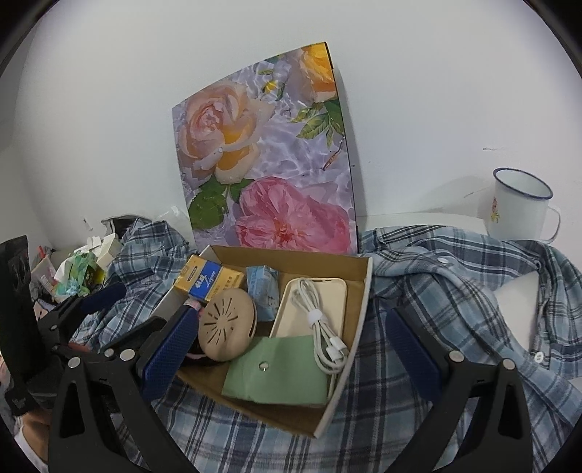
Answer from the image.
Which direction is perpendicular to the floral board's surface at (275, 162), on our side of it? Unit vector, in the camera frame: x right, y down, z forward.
[-0.39, 0.32, -0.86]
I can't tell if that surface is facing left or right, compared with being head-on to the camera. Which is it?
Left.
